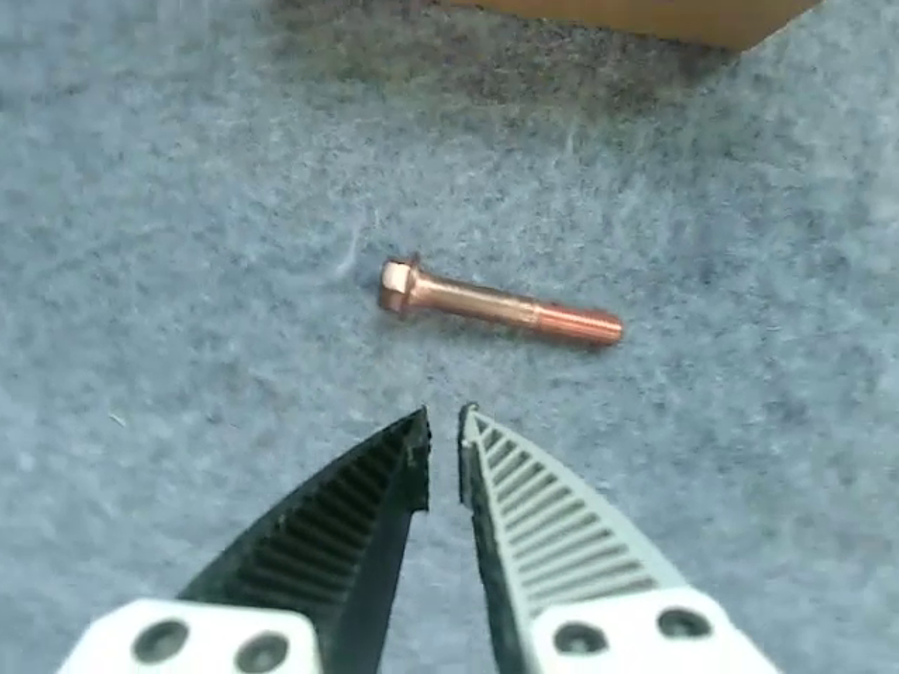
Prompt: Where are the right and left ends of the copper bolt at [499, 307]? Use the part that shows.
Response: [621, 336] and [380, 280]

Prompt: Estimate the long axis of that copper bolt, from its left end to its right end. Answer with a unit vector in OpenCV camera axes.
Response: [0.97, 0.23, 0.04]

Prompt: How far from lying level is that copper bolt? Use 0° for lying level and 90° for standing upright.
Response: 4°.

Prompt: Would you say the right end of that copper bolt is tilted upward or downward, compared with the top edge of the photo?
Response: Down.

